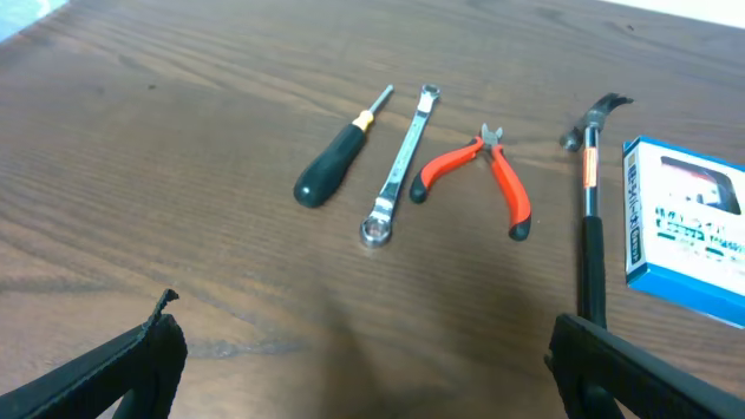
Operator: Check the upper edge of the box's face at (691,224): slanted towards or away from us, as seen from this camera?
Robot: Away
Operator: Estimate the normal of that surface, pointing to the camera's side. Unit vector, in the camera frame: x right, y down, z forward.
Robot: (0.06, -0.60, -0.79)
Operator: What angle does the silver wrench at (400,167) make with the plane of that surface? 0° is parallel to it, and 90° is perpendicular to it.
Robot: 2°
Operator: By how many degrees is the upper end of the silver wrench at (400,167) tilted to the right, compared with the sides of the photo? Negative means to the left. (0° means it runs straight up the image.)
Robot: 22
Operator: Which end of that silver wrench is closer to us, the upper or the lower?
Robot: Lower
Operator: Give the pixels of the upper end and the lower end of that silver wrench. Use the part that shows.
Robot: (433,85) and (368,246)
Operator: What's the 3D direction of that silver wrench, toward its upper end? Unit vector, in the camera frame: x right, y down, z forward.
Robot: (0.31, -0.73, 0.61)
